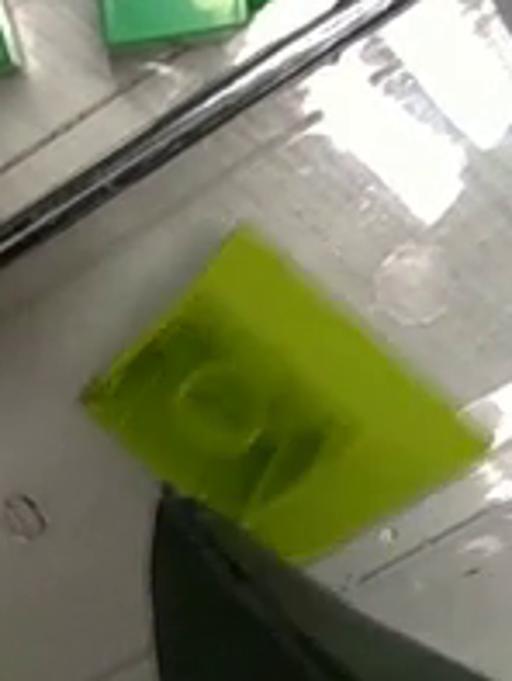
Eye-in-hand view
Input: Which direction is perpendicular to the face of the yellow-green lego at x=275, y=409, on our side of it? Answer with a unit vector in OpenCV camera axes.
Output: (-0.01, 0.21, -0.98)
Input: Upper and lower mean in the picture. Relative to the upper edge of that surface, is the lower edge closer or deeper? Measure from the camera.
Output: deeper
